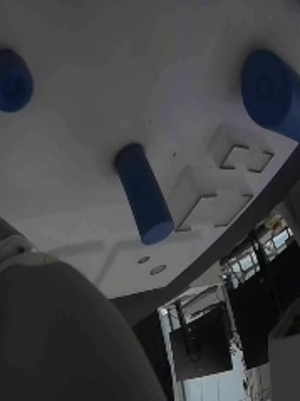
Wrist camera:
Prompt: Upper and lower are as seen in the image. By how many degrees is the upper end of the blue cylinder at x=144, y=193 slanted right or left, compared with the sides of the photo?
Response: 22° left

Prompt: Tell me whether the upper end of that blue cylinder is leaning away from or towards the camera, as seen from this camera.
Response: away

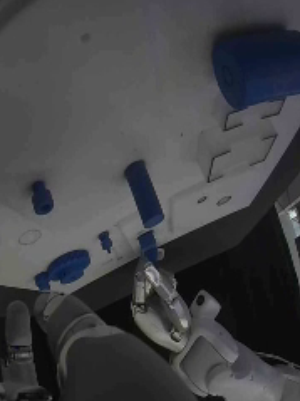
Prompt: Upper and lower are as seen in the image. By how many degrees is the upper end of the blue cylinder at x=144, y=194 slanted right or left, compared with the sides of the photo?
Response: 21° left

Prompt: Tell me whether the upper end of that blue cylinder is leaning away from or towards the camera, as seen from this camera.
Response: away

